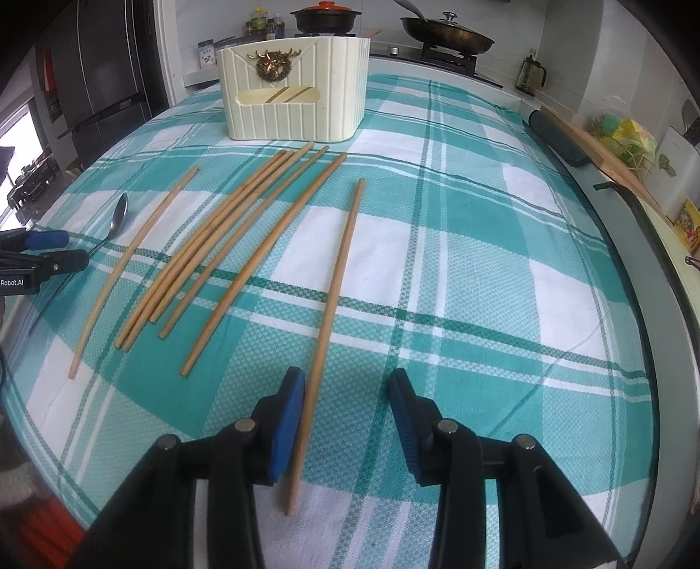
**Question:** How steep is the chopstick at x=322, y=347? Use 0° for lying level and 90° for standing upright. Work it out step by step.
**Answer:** Ends: upper x=361, y=178; lower x=287, y=515
Axis, lower to upper (right, down, forward): x=0.15, y=-0.79, z=0.59
Up: x=0.05, y=-0.58, z=-0.81
Result: 1°

